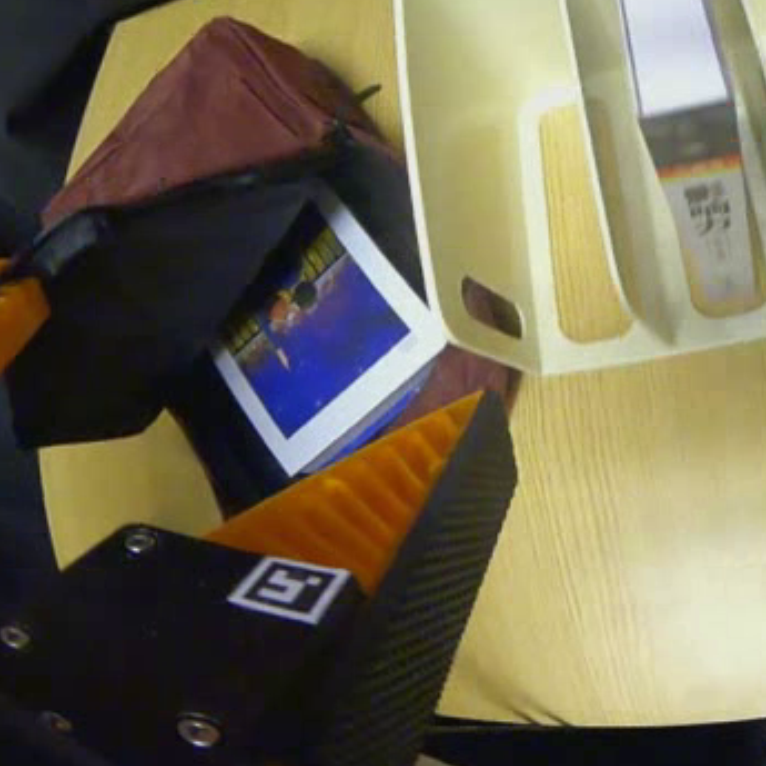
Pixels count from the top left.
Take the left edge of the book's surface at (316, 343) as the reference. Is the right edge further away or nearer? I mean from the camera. nearer
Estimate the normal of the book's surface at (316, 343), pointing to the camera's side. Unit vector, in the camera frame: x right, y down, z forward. (-0.53, -0.06, -0.85)
